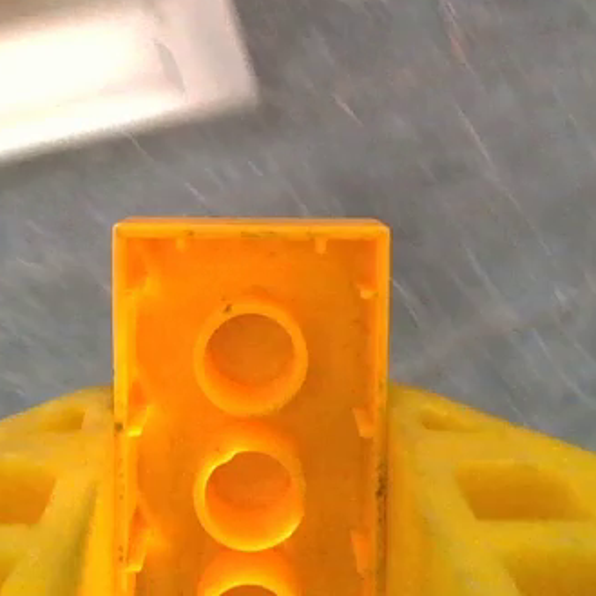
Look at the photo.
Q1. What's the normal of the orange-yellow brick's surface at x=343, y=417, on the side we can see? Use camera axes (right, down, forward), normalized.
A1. x=0.01, y=0.17, z=-0.99

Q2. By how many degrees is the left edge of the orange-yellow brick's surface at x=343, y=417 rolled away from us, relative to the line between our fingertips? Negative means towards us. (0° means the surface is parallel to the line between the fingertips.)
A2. 3

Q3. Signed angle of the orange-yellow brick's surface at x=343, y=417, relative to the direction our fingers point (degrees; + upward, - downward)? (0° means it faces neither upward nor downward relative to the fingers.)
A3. 28

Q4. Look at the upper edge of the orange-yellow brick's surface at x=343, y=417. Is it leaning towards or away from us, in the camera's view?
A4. towards us

